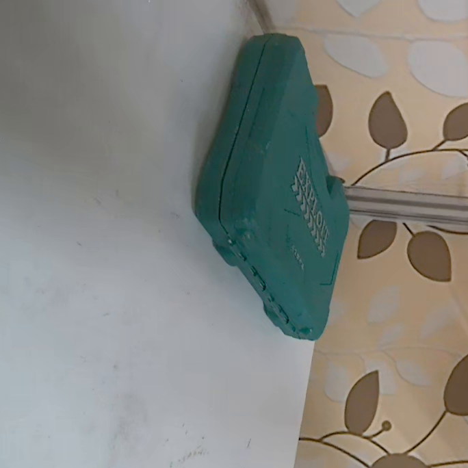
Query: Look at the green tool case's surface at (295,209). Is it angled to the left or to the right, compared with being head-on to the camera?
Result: right
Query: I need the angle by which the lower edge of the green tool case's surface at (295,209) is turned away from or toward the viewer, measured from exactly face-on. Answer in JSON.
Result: {"direction": "away", "degrees": 6}
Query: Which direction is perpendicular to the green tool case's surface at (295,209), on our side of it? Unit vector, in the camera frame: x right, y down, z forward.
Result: (0.87, 0.04, -0.50)
